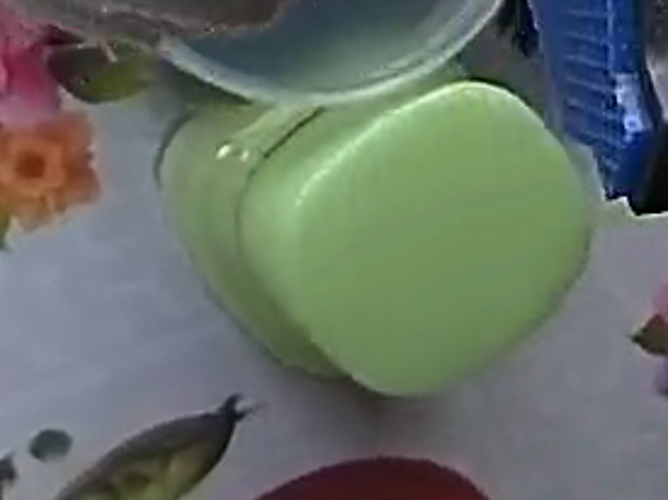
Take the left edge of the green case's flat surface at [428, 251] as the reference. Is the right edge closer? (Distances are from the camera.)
no
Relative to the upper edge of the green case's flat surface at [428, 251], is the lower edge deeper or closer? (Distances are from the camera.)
deeper
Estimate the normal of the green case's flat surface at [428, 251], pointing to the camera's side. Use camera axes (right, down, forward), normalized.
(0.37, 0.25, -0.89)
